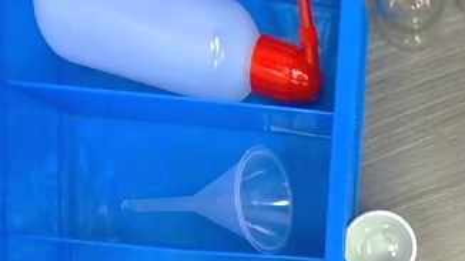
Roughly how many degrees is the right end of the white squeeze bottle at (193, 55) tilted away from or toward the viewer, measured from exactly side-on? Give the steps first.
Ends: right (320, 72); left (38, 32)
Axis, left to right (right, down, forward): (0.97, 0.06, -0.24)
Result: 17° toward
